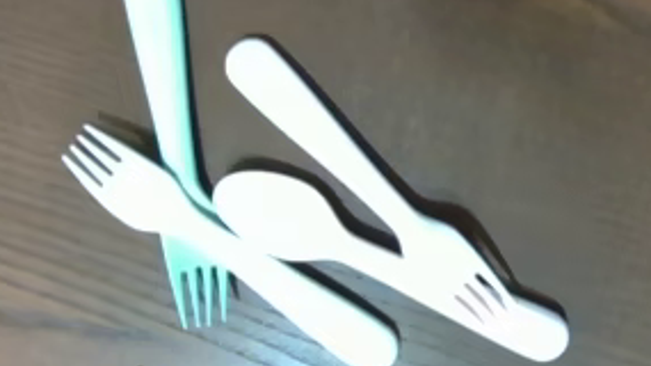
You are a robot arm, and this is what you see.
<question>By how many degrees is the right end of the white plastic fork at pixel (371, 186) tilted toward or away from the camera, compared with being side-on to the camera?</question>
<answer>toward the camera by 8°</answer>
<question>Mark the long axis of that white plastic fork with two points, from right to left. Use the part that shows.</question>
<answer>(508, 320) and (232, 48)</answer>
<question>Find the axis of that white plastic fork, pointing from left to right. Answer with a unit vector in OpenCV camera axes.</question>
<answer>(0.69, 0.70, -0.17)</answer>
